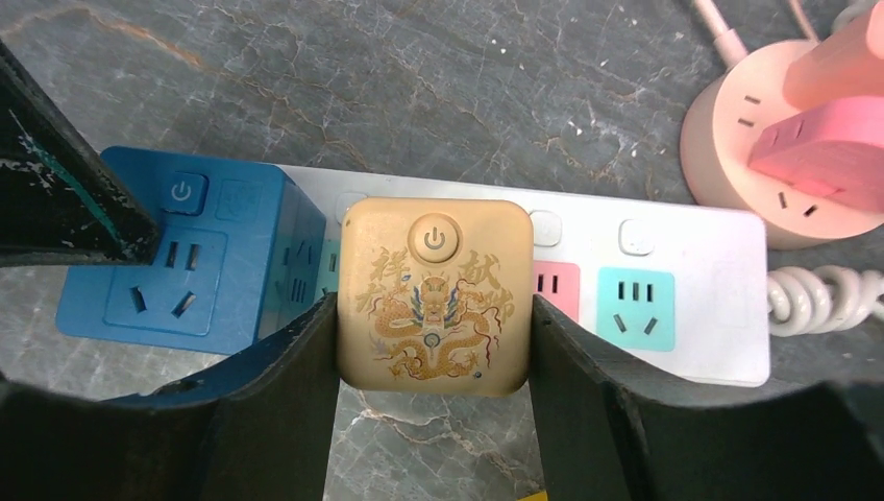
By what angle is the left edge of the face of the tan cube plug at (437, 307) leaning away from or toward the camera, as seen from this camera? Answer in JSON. {"direction": "away", "degrees": 2}
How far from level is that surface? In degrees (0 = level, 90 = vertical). 6°
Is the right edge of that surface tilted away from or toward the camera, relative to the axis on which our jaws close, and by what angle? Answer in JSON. {"direction": "toward", "degrees": 2}
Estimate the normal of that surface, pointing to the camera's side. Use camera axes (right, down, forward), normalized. [-0.03, -0.09, -1.00]
